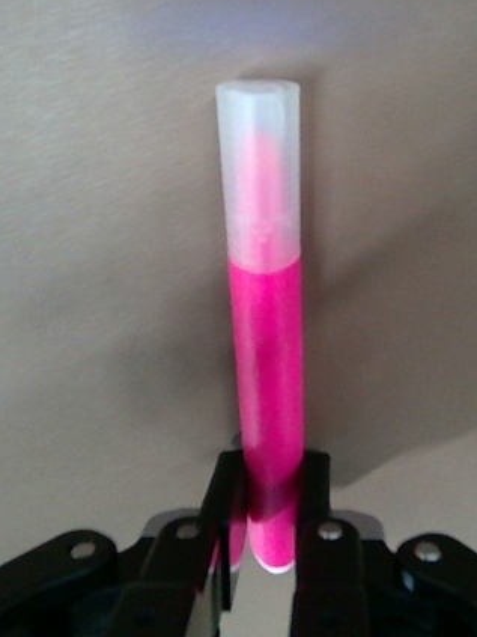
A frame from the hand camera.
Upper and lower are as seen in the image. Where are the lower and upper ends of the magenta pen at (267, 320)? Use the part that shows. (274, 573) and (261, 80)
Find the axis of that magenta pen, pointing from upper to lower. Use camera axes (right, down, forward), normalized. (0.05, 0.89, 0.46)
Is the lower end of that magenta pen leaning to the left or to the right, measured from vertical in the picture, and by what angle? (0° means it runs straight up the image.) 2° right
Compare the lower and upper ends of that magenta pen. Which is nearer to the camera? Upper
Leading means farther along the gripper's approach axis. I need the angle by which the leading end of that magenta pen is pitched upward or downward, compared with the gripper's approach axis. 73° down
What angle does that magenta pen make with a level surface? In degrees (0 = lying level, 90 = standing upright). 3°
